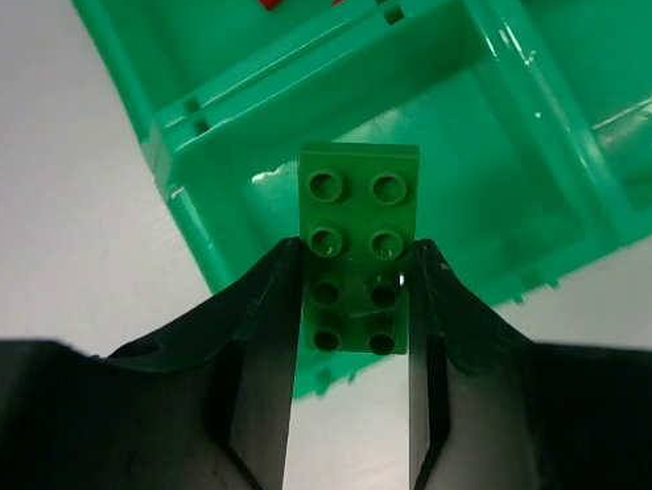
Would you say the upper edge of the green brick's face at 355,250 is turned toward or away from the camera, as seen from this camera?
toward
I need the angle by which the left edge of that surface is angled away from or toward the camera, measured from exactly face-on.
4° away
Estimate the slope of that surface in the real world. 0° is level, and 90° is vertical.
19°
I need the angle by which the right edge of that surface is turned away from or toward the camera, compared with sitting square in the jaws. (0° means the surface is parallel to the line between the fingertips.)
2° toward
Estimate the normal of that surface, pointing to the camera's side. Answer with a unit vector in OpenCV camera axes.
[-0.11, 0.42, -0.90]
